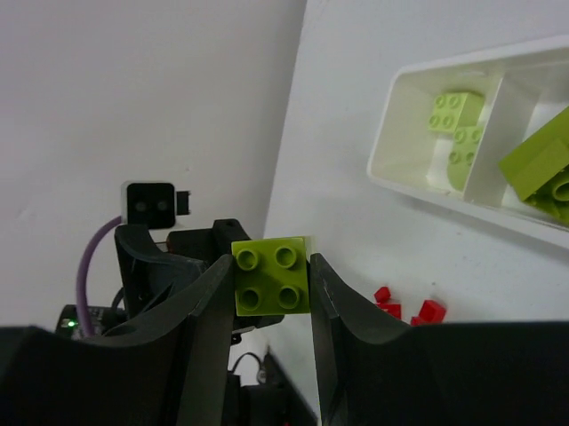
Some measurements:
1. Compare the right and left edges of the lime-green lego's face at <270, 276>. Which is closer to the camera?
The right edge
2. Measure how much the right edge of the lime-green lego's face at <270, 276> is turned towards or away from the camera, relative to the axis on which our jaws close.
7 deg towards the camera
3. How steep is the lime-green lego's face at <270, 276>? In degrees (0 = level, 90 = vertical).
60 deg
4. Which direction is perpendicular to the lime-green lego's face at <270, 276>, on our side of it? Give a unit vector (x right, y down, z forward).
(-0.14, -0.04, -0.99)
